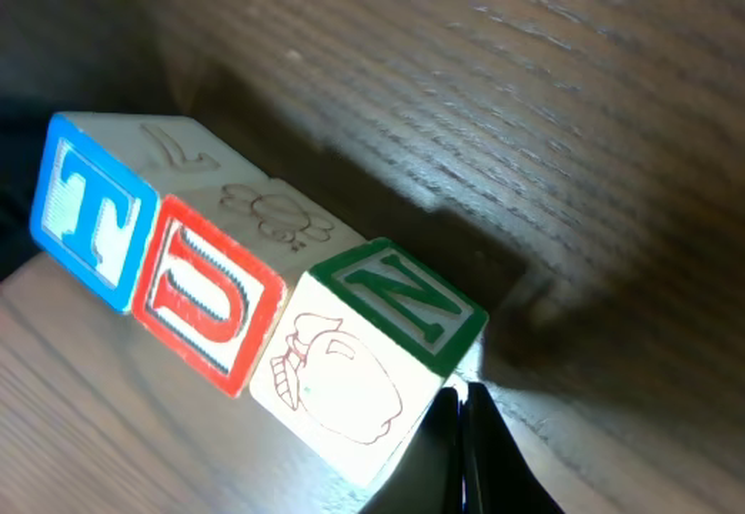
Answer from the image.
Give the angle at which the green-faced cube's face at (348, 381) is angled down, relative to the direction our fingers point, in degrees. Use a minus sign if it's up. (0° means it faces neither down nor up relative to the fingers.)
-14
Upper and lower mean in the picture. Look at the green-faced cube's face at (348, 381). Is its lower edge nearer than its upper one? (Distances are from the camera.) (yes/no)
No
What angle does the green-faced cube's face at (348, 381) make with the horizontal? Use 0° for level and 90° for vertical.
6°
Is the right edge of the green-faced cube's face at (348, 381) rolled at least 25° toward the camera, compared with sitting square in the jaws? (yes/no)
No
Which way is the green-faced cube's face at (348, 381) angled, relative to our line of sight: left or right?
Left
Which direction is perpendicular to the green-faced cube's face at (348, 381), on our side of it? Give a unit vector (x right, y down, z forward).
x=-0.44, y=0.17, z=-0.88
